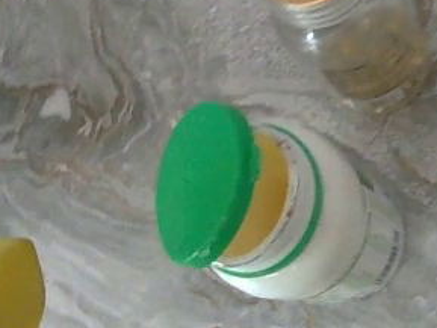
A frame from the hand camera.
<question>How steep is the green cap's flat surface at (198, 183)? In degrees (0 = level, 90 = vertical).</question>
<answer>24°</answer>
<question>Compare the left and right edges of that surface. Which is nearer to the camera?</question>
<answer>the right edge</answer>
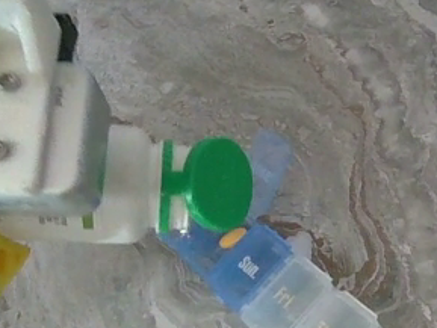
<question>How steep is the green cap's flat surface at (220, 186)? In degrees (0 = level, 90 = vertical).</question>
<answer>74°</answer>
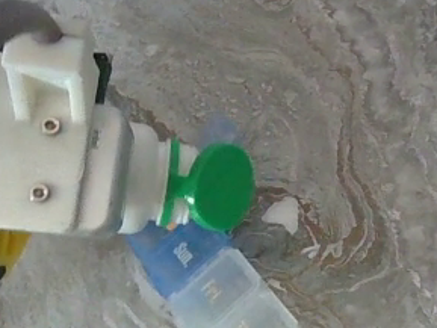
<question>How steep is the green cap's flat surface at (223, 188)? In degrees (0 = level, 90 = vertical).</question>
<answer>79°</answer>
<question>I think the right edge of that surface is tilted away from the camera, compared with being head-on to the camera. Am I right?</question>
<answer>yes</answer>
